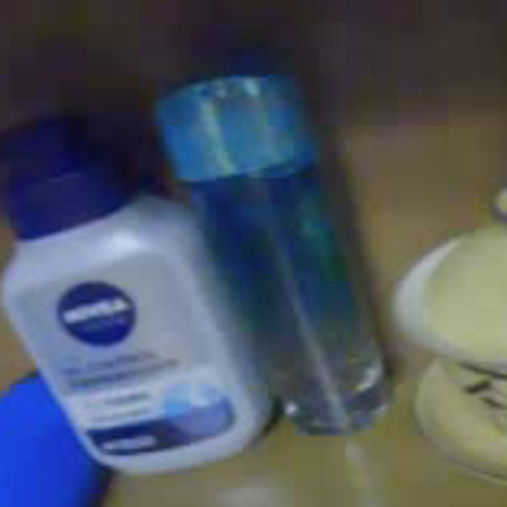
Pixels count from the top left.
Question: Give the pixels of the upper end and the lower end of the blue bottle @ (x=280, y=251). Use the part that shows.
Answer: (x=218, y=75) and (x=347, y=432)

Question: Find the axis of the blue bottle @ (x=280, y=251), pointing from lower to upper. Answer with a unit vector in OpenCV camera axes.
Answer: (-0.28, -0.81, -0.52)

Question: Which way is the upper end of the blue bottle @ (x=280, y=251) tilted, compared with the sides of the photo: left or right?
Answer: left

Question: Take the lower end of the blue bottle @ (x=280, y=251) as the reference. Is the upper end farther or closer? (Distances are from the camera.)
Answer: closer

